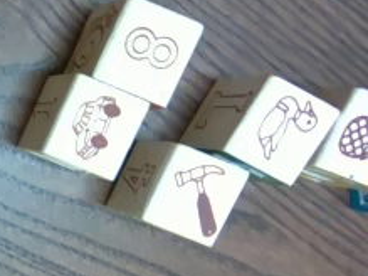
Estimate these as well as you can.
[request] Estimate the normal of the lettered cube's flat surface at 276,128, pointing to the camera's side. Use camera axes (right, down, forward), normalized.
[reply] (0.52, 0.07, -0.85)
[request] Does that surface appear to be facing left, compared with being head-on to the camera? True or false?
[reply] False
